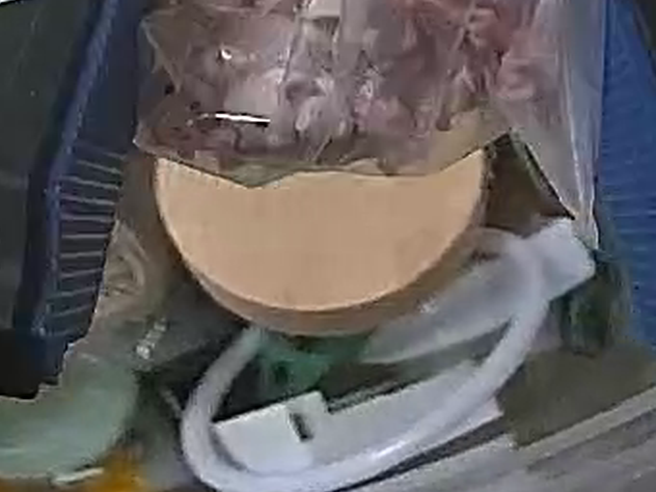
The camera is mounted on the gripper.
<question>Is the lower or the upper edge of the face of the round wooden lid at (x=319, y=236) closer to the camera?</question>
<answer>the lower edge</answer>
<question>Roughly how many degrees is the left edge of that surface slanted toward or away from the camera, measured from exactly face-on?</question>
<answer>2° away from the camera</answer>
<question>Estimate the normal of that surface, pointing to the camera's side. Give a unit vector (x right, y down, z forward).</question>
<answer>x=-0.03, y=-0.30, z=-0.95</answer>
